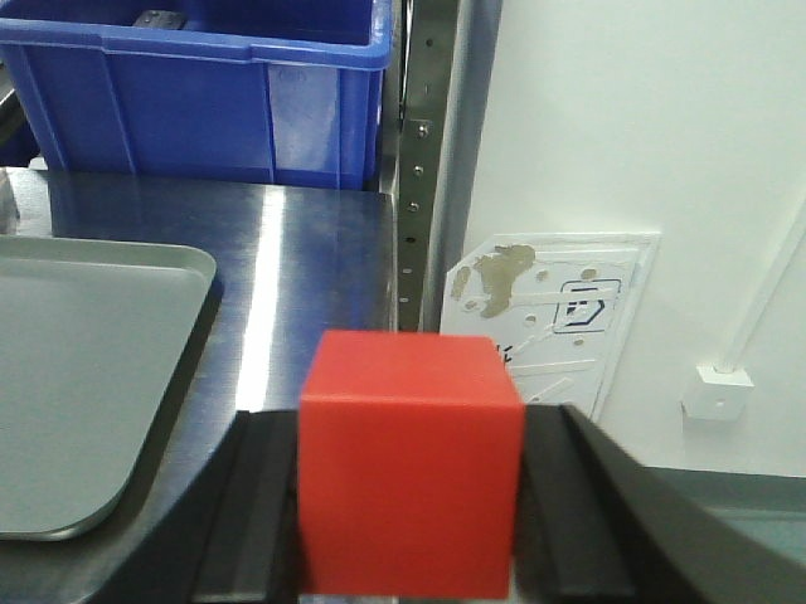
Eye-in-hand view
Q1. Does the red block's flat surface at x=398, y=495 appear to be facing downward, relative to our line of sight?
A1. yes

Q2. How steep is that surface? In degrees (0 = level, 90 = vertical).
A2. 68°

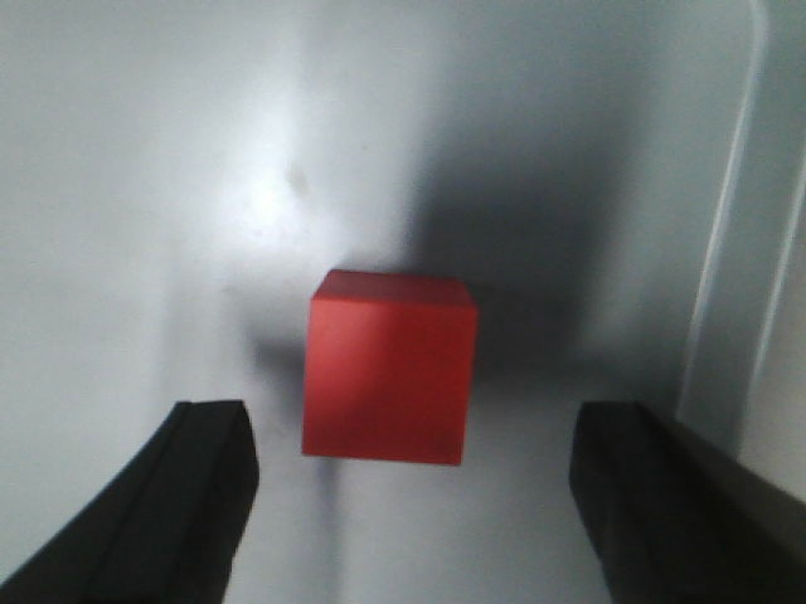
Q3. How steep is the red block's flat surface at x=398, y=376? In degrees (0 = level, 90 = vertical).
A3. 3°

